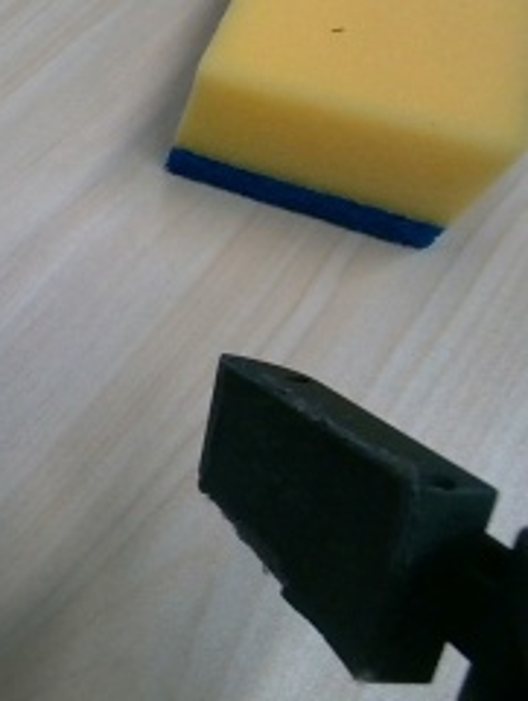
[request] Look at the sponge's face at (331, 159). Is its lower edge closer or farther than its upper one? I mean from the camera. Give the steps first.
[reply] Normal (right, down, forward): [-0.23, 0.78, -0.58]
Result: farther
